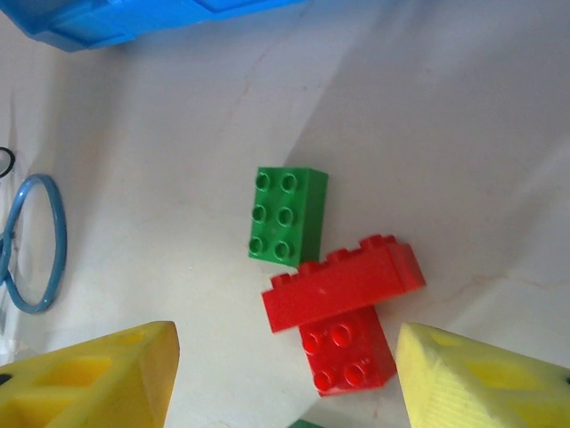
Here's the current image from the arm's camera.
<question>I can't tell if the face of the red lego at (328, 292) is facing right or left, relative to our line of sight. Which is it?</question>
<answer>Left</answer>
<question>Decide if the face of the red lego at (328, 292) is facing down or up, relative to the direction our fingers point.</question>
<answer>Up</answer>
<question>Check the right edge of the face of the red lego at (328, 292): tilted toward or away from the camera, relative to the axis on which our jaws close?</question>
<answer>Toward the camera</answer>
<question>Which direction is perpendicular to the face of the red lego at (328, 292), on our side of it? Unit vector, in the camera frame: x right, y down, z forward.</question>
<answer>x=-0.56, y=-0.04, z=-0.83</answer>
